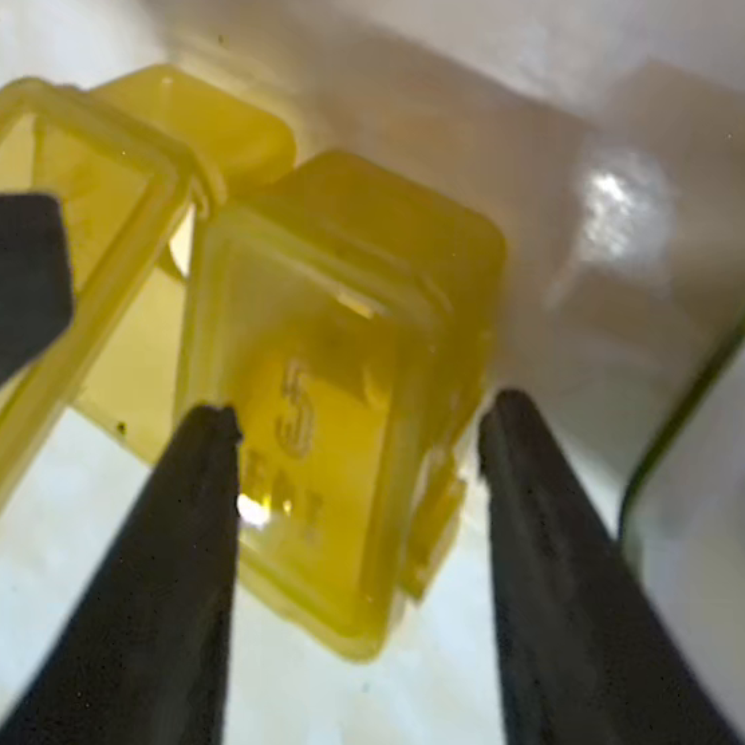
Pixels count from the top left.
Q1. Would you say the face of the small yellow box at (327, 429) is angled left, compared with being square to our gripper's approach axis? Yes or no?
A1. yes

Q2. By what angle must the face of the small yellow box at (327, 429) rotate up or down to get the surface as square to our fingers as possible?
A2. turn it down by 24°

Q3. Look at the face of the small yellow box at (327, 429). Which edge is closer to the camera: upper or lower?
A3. the upper edge

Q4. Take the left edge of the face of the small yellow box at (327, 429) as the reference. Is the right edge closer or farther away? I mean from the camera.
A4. closer

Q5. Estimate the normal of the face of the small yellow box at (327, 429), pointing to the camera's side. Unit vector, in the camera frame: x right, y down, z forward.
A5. x=-0.41, y=0.39, z=-0.82

